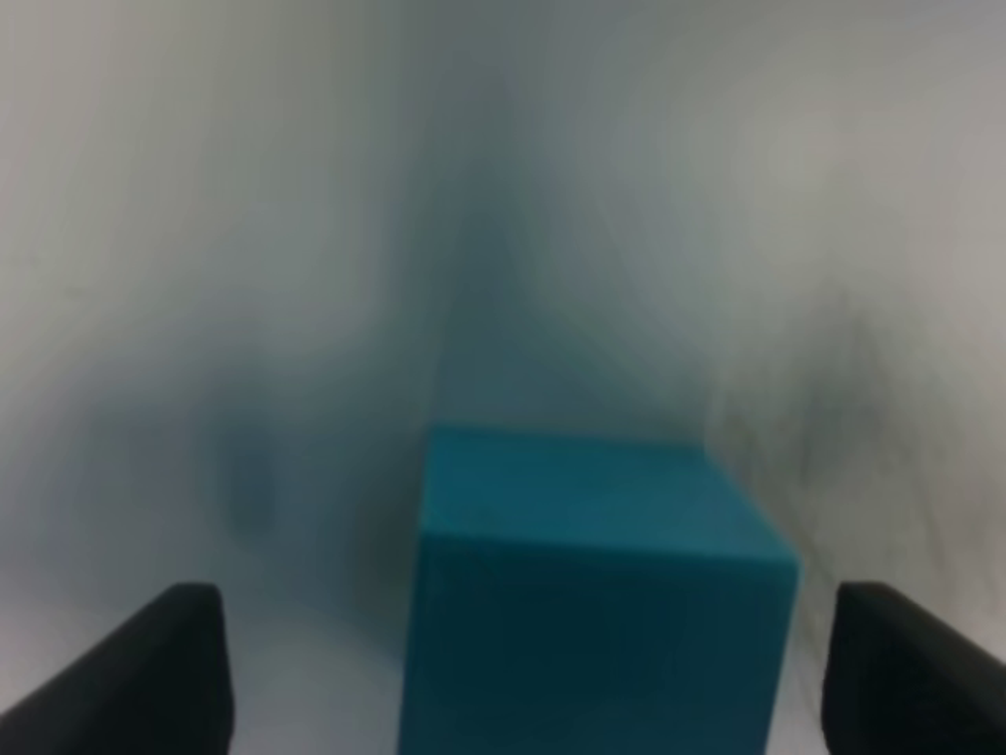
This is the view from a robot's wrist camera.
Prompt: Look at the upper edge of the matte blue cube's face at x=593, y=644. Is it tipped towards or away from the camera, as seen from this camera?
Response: Towards.

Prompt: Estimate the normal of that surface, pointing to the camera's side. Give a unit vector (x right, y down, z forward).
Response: [0.07, 0.22, -0.97]

